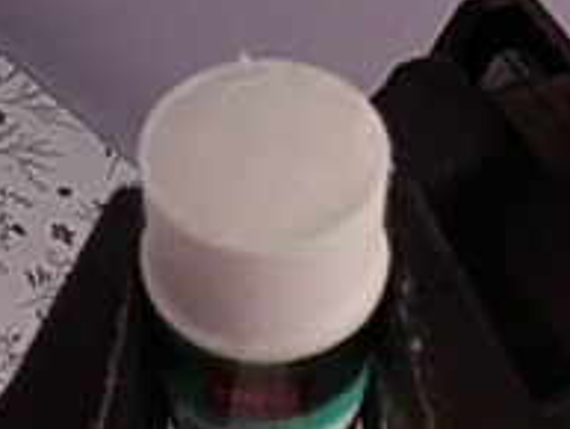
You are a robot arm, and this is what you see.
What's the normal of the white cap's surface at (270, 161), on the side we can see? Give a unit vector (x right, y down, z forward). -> [-0.07, -0.43, -0.90]
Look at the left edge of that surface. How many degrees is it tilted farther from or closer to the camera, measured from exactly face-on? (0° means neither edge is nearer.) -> Farther by 6°.
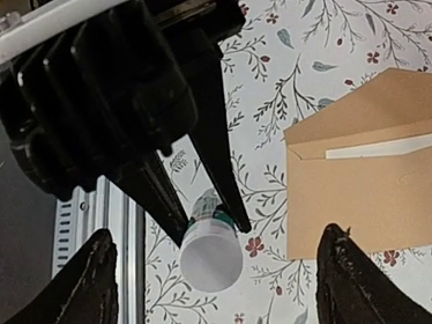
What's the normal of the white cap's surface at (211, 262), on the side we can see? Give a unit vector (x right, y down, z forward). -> [-0.08, 0.10, -0.99]
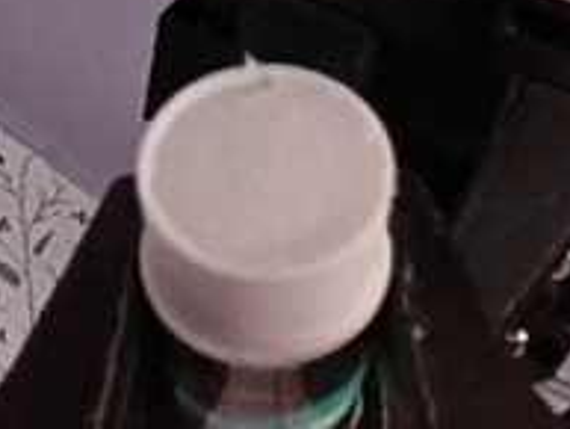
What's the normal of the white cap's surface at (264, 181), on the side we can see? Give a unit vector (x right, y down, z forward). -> [-0.06, -0.22, -0.97]
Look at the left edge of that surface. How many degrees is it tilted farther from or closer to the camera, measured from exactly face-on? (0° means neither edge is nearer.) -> Farther by 4°.
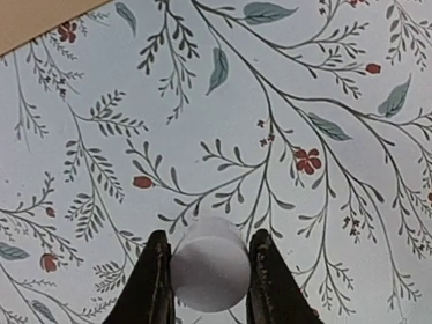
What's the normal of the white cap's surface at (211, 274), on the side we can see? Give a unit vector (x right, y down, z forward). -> [-0.02, 0.24, -0.97]
